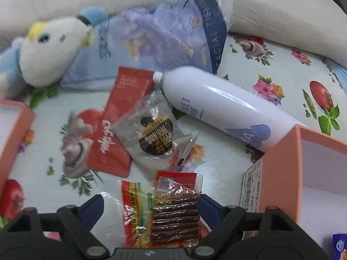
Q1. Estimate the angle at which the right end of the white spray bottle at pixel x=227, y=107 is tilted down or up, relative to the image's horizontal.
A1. 27 degrees down

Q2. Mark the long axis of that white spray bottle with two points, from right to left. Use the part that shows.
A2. x=296, y=148 and x=153, y=75

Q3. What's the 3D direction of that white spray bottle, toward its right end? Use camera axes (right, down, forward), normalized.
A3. (0.87, 0.44, -0.23)

